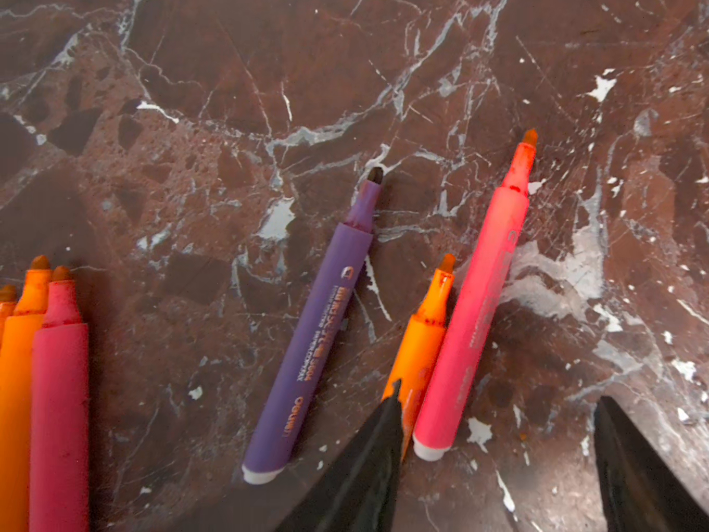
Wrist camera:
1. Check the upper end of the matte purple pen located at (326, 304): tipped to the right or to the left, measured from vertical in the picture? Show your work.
Ends: upper (379, 167); lower (256, 484)
Result: right
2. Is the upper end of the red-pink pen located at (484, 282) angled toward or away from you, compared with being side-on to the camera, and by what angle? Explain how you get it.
Ends: upper (534, 130); lower (426, 460)
Axis, lower to upper (right, down, forward): [0.33, -0.94, -0.12]
Result: 3 degrees toward
